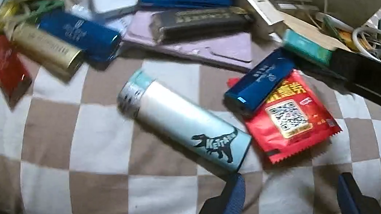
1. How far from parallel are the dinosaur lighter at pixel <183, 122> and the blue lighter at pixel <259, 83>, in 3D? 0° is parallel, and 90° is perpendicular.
80°
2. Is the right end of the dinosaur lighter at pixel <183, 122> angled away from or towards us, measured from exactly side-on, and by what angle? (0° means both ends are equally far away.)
10° towards us
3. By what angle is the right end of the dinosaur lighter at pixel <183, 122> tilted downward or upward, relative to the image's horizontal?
31° downward
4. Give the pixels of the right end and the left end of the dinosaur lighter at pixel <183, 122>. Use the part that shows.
<244, 157> and <124, 84>
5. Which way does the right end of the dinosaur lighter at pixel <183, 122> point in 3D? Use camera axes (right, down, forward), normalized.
[0.85, 0.50, -0.17]
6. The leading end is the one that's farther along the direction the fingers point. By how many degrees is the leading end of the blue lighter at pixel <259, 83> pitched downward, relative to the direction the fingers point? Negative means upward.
-31
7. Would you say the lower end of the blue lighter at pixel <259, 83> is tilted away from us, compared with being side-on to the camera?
no
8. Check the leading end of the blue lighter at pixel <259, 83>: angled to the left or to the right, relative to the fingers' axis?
to the right
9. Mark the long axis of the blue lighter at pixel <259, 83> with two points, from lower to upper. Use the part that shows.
<232, 112> and <286, 55>
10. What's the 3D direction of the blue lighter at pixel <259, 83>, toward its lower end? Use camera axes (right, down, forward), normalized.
[-0.66, 0.62, -0.42]
